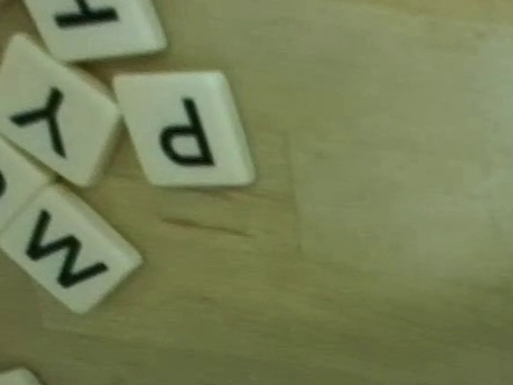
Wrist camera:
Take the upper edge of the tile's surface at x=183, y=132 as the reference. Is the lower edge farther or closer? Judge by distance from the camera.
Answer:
Farther.
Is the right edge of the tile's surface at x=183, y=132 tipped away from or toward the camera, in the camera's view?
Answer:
Toward.
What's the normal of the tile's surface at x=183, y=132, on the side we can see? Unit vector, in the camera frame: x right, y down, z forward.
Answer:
x=-0.50, y=0.27, z=-0.82
